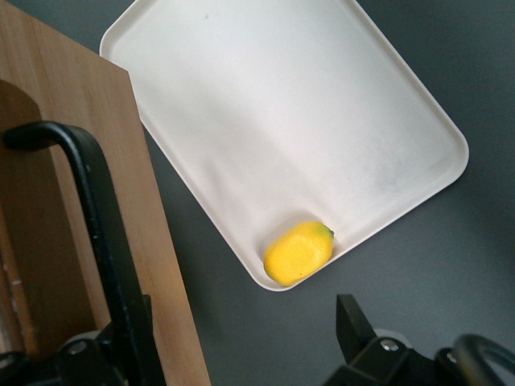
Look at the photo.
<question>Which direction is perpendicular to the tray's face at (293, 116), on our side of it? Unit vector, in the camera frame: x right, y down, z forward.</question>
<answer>x=-0.23, y=0.08, z=-0.97</answer>
